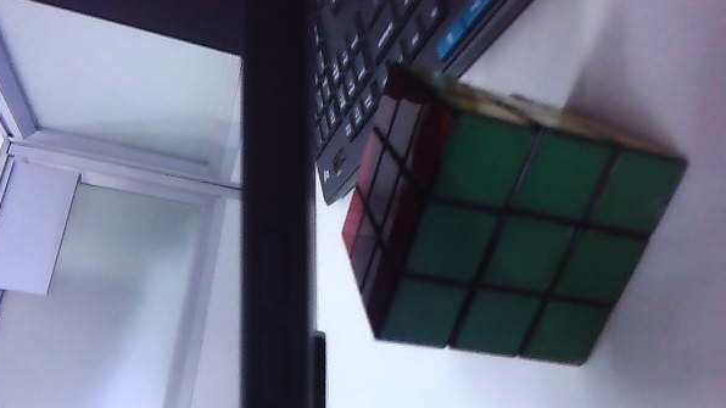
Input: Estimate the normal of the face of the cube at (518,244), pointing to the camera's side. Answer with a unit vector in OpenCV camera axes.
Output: (0.16, 0.37, -0.92)
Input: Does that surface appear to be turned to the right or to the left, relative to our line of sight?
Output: right
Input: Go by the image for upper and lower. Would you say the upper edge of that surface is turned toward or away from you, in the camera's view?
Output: toward
